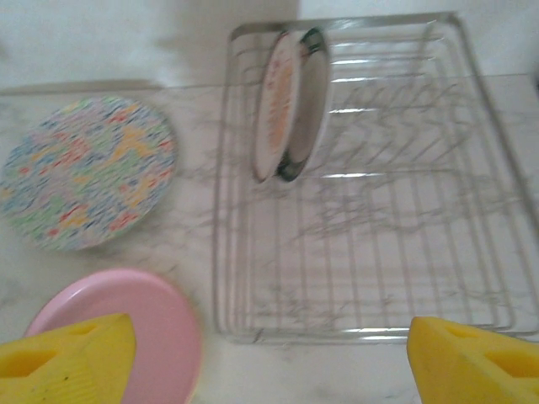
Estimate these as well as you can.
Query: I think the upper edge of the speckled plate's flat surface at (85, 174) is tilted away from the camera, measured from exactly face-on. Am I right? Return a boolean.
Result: True
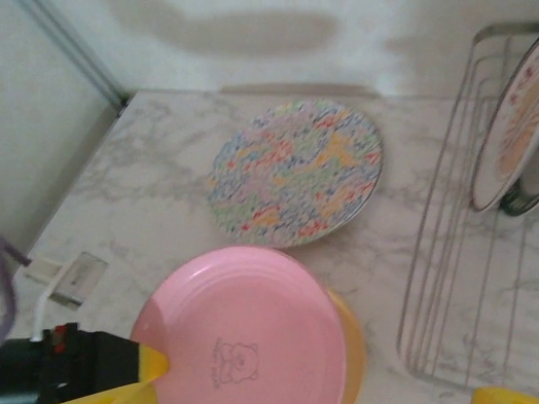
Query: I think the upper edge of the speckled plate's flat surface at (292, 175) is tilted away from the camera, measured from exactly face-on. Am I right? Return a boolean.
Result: True
